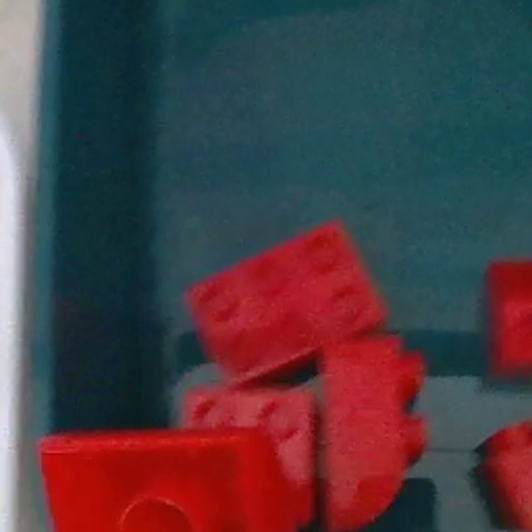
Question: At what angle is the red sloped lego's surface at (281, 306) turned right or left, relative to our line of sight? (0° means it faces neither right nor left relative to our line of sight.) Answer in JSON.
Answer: {"direction": "left", "degrees": 7}

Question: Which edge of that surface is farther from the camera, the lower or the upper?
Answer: the upper edge

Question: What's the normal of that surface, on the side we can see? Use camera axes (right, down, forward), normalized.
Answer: x=-0.14, y=-0.33, z=-0.93

